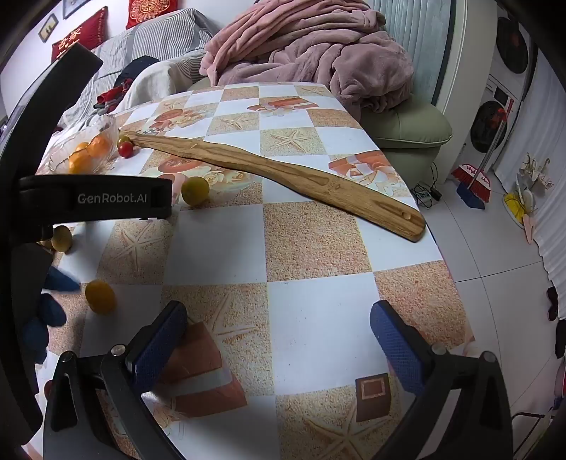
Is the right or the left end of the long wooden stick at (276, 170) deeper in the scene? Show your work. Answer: Ends: right (424, 229); left (122, 136)
Axis, left to right (right, down, forward): x=0.88, y=0.37, z=-0.29
Result: left
